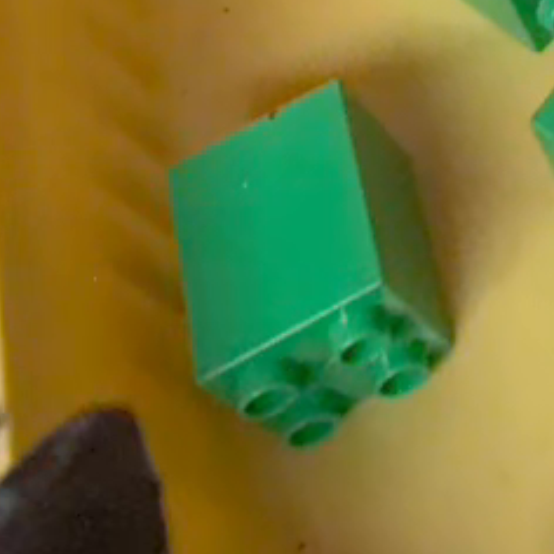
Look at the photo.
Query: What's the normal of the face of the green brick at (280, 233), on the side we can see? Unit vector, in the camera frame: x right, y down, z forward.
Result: [-0.44, -0.36, -0.82]
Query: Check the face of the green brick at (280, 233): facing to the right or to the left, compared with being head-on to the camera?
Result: Left
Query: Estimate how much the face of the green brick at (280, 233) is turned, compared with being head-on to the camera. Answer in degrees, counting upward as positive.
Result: 25
